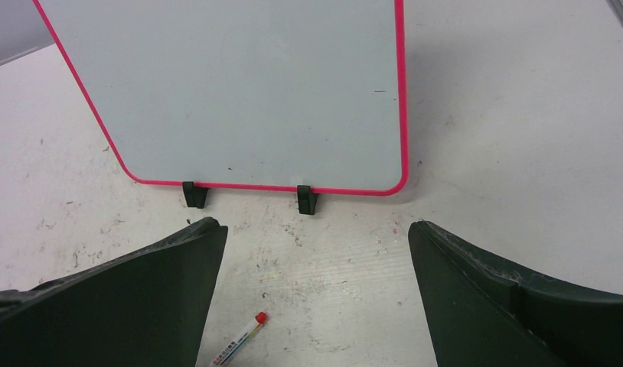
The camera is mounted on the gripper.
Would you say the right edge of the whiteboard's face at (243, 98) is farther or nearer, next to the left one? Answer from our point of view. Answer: nearer
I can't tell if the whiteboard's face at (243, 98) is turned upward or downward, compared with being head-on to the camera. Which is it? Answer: down
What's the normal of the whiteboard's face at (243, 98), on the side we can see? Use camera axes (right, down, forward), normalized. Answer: x=-0.33, y=0.53, z=-0.78
